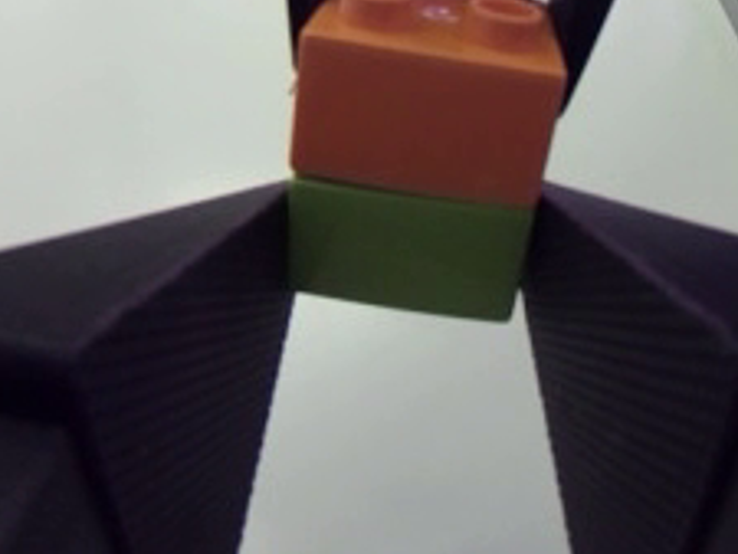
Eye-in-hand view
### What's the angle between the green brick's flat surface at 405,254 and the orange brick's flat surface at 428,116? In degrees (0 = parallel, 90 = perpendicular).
1 degree.

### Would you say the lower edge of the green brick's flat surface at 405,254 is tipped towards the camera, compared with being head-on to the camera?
No.

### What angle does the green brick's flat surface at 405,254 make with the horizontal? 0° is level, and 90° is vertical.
71 degrees.

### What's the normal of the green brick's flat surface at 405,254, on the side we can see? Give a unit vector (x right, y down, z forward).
x=-0.14, y=0.60, z=-0.79

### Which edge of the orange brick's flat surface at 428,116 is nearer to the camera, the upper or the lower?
Upper.

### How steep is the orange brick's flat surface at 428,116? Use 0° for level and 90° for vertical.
71 degrees.

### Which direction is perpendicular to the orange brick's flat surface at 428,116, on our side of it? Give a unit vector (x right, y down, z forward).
x=-0.12, y=0.60, z=-0.79

